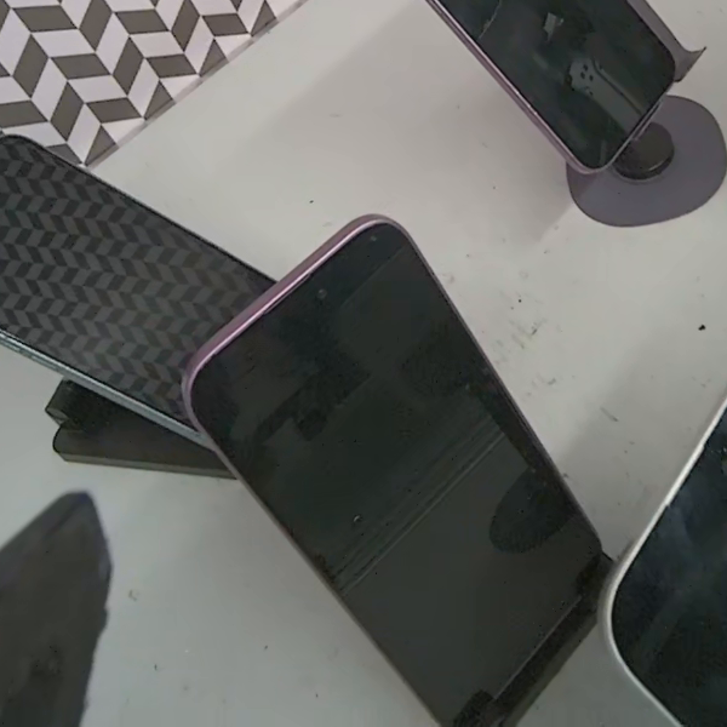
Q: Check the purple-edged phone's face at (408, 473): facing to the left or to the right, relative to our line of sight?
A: to the right
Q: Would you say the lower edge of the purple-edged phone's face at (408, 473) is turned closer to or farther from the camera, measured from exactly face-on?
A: farther from the camera
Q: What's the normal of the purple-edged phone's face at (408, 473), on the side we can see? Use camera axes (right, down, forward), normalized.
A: x=0.39, y=0.36, z=-0.85
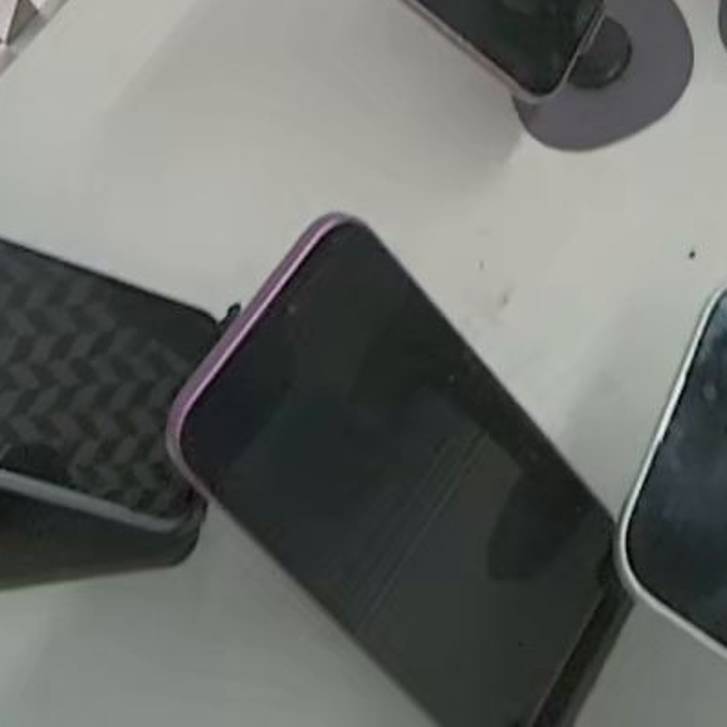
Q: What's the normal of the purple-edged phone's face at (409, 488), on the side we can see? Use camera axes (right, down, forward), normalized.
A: x=0.53, y=0.26, z=-0.81
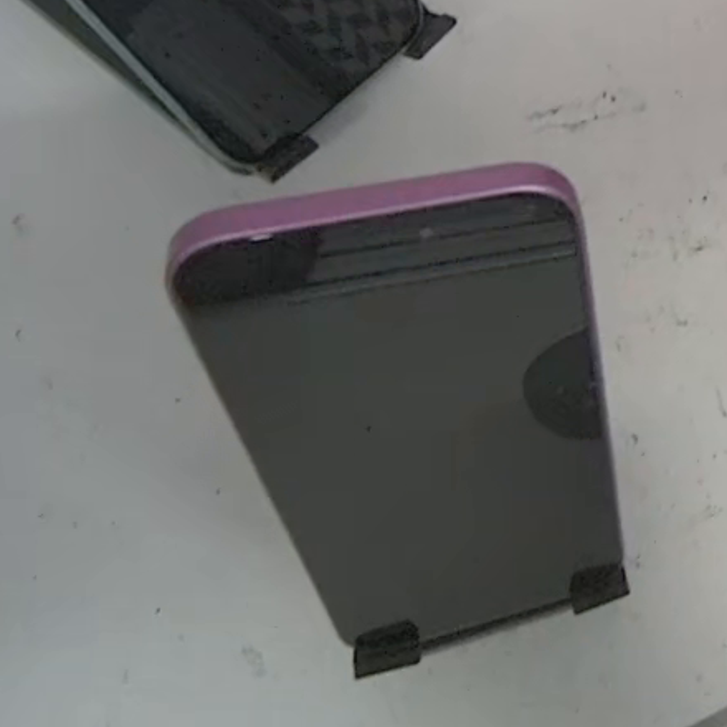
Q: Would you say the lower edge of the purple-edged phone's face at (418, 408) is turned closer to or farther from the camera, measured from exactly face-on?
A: farther from the camera
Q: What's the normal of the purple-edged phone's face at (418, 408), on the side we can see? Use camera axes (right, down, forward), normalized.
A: x=0.10, y=0.78, z=-0.62
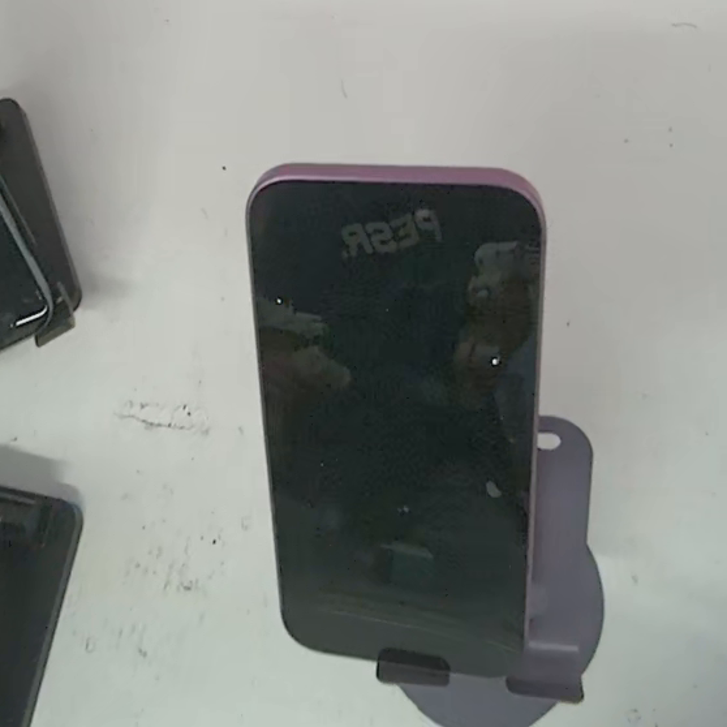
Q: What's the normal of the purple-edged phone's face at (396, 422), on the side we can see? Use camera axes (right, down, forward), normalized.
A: x=-0.13, y=0.56, z=-0.82
